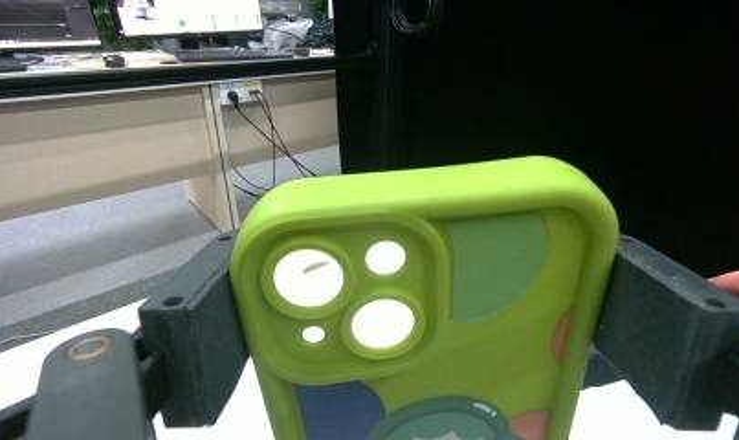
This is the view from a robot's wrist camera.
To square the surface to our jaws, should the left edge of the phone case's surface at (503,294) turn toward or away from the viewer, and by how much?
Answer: turn it away from the viewer by 6°
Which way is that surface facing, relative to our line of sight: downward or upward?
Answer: down
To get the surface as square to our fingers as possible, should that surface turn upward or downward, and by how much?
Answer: turn it up by 4°
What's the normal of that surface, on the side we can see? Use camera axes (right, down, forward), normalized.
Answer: (0.06, 0.37, -0.93)
